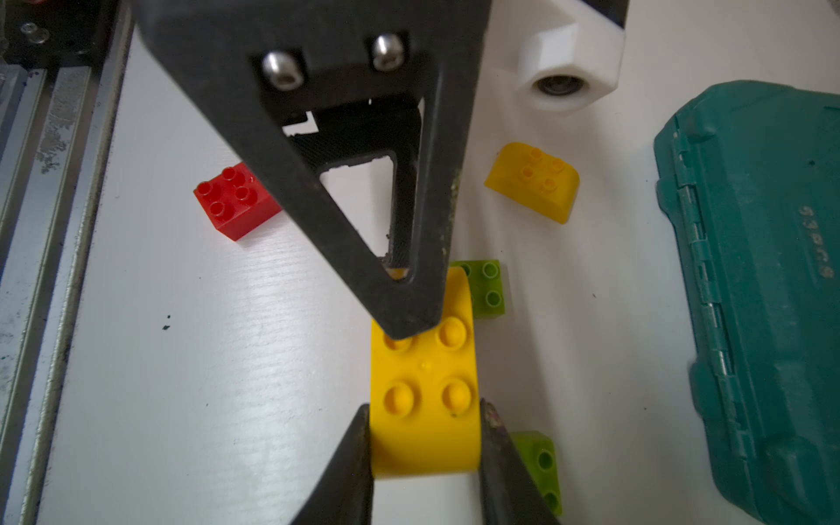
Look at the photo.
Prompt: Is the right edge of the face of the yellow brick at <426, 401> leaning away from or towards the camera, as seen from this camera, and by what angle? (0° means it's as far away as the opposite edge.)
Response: away from the camera by 2°

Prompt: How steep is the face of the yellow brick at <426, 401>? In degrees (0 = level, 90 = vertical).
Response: 5°

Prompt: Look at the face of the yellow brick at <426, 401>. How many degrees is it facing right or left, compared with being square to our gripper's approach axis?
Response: right by 2°

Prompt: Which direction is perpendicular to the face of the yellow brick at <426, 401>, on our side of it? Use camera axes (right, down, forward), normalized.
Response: x=0.01, y=-0.22, z=-0.98

